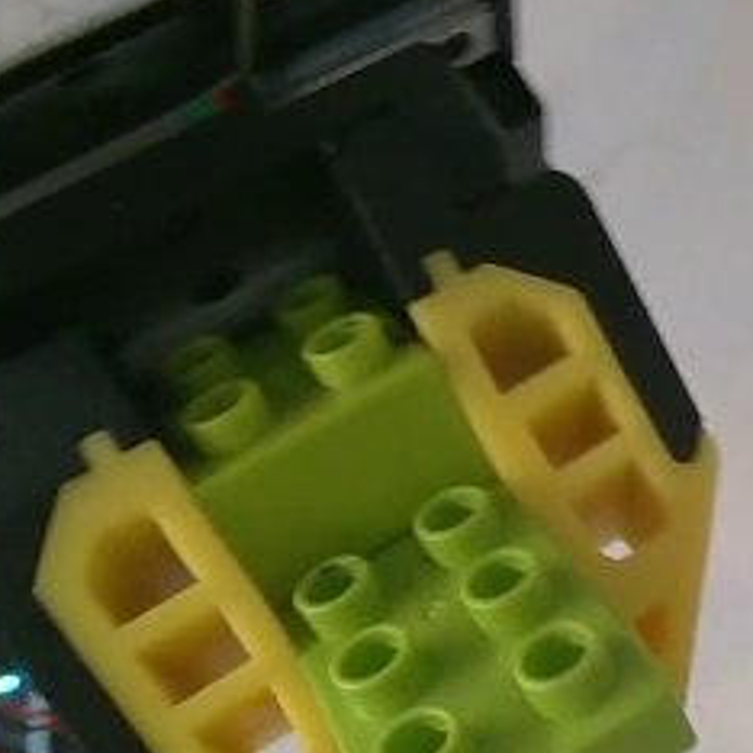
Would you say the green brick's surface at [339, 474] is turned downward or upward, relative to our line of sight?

down

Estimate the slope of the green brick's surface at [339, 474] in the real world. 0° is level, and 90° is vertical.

75°

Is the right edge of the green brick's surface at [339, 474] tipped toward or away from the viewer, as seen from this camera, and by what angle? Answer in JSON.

{"direction": "away", "degrees": 9}

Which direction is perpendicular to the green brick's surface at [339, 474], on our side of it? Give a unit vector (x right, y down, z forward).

(0.18, 0.23, -0.96)

